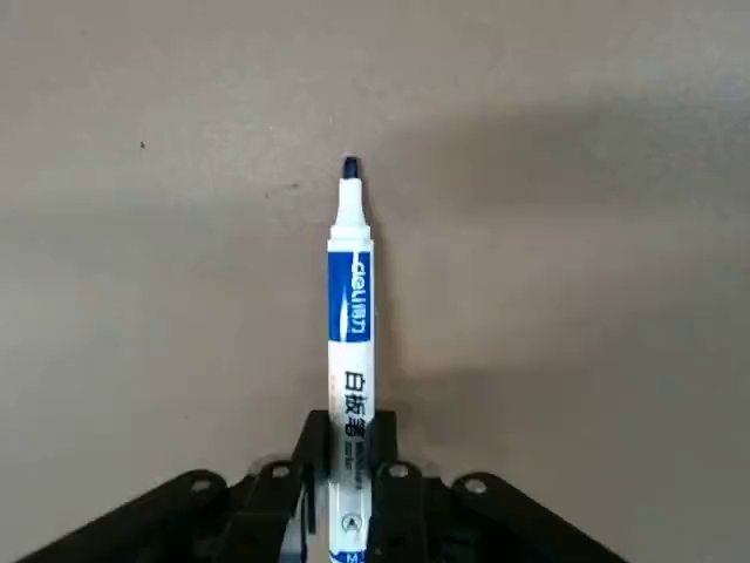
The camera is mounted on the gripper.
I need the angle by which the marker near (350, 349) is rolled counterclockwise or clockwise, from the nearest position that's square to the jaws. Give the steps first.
Ends: upper (349, 157); lower (351, 562)
Axis, lower to upper (right, down, forward): (0.00, -1.00, -0.03)
Fingers: (0.02, -0.11, 0.99)
Result: 0 degrees

